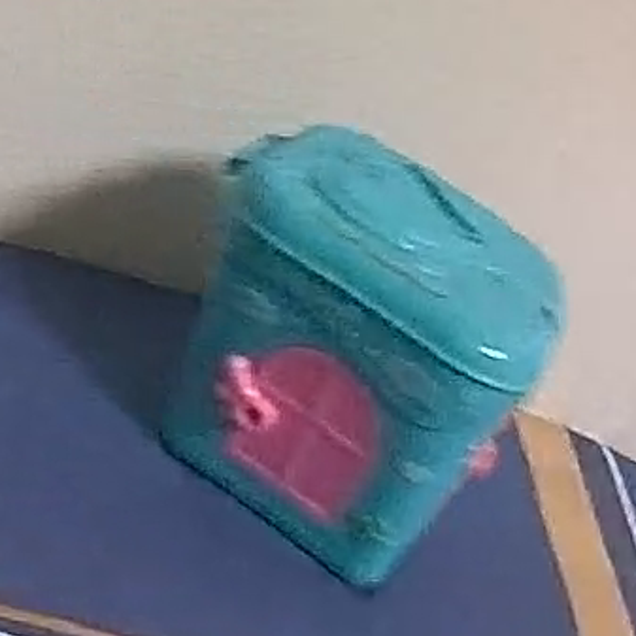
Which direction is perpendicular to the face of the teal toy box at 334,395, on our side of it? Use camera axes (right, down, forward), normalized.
[-0.37, 0.40, -0.84]
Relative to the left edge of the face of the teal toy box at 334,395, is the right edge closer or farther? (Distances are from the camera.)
closer
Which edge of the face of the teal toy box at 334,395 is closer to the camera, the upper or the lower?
the upper edge
